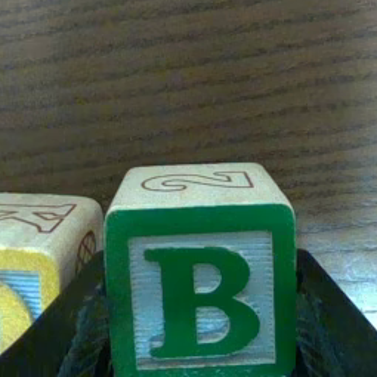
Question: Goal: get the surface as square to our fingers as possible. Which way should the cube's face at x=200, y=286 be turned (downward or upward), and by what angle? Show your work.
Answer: Normal (right, down, forward): x=0.01, y=0.21, z=-0.98
Fingers: x=0.01, y=-0.58, z=0.82
Result: Turn it 23° downward.

